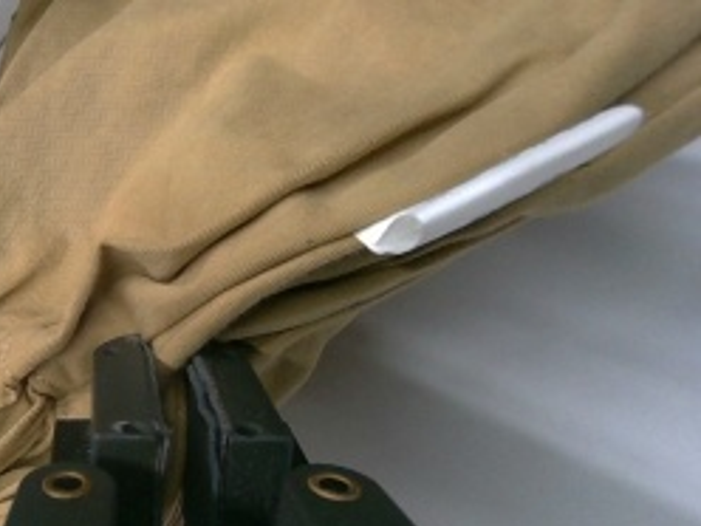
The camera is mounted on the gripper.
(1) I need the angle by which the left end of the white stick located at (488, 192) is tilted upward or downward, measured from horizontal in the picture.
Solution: 27° downward
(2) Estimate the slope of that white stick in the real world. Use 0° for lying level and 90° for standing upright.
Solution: 7°
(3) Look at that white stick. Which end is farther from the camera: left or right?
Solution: the right end
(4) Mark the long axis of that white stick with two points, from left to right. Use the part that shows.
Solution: (365, 254) and (644, 114)
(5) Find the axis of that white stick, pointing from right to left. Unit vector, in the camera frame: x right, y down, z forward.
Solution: [-0.86, 0.45, -0.26]
